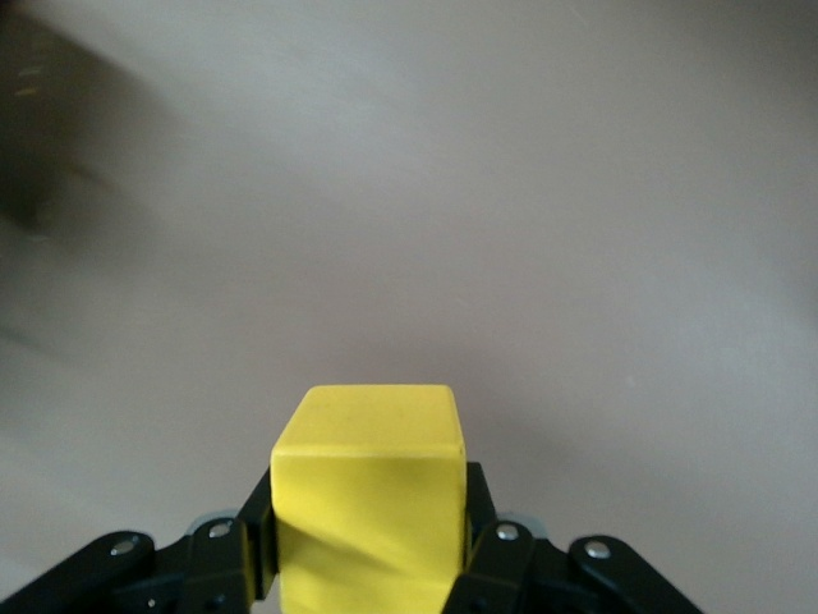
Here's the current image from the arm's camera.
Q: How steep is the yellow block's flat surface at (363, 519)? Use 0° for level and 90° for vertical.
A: 3 degrees
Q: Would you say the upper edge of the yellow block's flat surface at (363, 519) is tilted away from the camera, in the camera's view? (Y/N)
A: N
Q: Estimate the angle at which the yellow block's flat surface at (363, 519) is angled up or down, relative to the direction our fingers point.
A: 1 degree up
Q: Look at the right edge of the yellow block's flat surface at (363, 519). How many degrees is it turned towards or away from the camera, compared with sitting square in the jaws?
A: 3 degrees towards the camera
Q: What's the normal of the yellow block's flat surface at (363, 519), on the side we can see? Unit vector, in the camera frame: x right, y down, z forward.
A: (-0.05, 0.10, -0.99)
